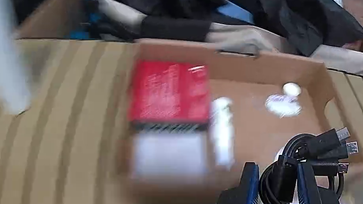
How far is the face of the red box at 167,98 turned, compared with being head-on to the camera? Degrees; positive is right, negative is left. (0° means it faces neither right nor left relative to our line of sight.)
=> 2
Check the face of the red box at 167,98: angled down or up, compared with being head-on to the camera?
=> Up.
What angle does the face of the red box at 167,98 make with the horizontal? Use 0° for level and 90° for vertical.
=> 1 degree.
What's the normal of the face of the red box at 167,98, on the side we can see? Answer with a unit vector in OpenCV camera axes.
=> x=0.07, y=-0.60, z=-0.80
